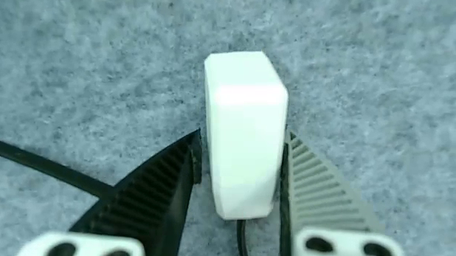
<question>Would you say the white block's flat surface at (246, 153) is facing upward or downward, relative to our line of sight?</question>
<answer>Downward.</answer>
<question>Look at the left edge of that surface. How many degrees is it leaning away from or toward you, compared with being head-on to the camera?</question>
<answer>6 degrees toward me.</answer>
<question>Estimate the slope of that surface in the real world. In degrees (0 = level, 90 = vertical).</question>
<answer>8 degrees.</answer>
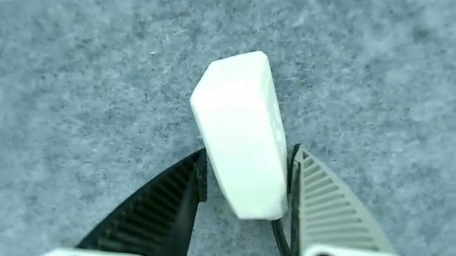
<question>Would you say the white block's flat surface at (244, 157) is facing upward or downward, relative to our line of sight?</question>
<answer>Downward.</answer>
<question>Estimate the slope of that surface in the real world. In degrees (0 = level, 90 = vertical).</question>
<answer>10 degrees.</answer>
